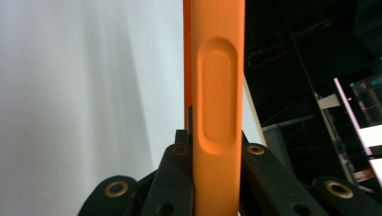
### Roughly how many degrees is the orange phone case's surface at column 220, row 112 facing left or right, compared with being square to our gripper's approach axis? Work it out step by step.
Normal (right, down, forward): [0.01, 0.21, -0.98]
Fingers: [-0.01, -0.31, 0.95]
Result: 0 degrees

